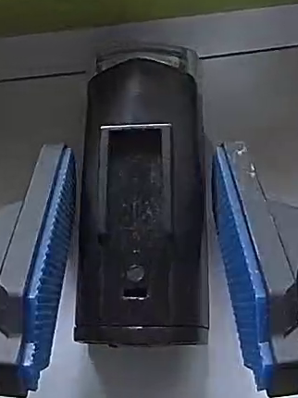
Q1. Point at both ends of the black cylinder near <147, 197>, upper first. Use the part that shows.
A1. <153, 45> and <141, 347>

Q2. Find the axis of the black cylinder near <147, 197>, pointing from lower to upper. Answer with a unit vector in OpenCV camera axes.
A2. [0.04, -0.97, 0.24]

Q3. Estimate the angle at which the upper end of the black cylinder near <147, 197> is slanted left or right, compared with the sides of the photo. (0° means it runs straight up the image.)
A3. right by 2°

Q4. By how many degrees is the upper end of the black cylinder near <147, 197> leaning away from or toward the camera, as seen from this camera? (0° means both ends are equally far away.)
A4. away by 15°

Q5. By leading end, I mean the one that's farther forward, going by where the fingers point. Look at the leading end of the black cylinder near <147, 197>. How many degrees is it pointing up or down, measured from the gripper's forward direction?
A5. up by 42°

